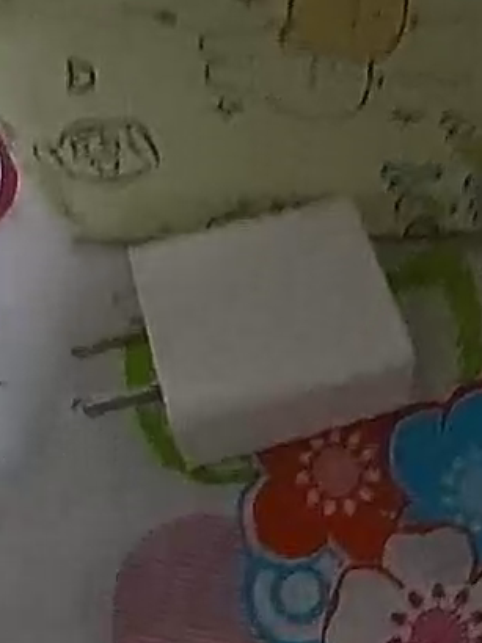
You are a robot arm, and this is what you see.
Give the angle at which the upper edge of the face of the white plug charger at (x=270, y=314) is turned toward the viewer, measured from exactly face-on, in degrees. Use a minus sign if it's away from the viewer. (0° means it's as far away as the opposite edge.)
-28

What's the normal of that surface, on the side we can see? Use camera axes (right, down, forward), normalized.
(-0.07, -0.46, -0.89)

